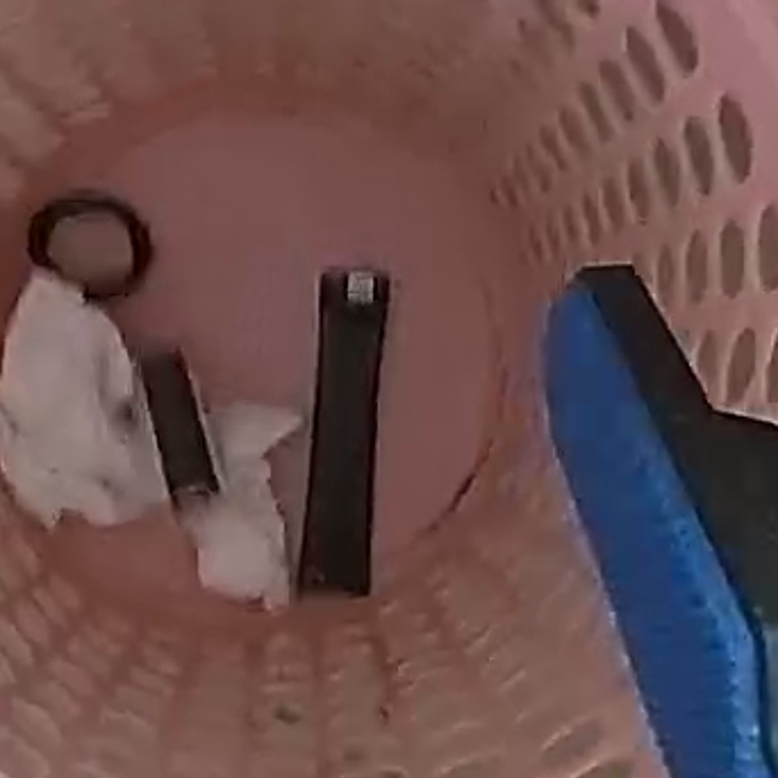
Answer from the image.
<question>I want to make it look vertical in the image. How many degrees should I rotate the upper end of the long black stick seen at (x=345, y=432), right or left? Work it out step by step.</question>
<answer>Ends: upper (x=357, y=266); lower (x=331, y=597)
Result: Turn it left by 4 degrees</answer>
